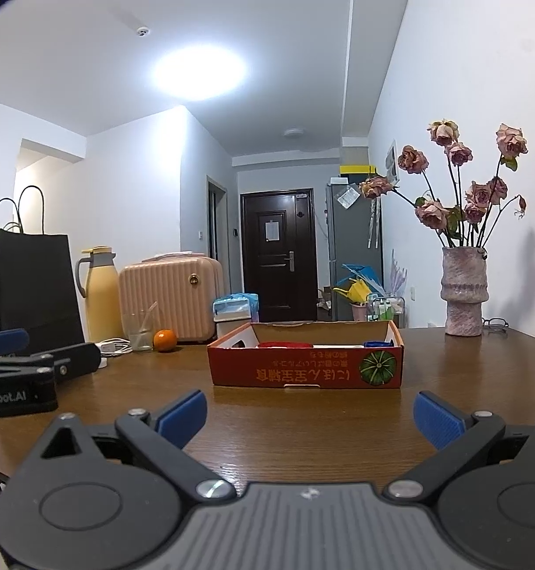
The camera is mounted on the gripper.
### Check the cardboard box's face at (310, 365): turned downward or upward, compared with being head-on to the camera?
Down.

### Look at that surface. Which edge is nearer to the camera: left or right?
Right.

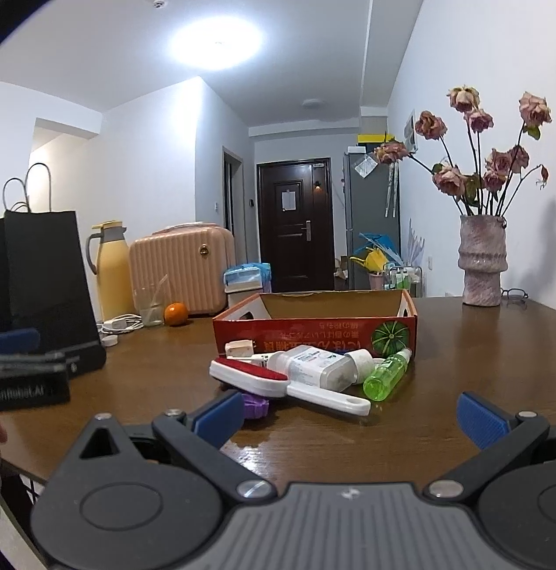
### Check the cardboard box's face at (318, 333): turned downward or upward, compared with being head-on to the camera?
Down.

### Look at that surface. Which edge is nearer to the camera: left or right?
Right.

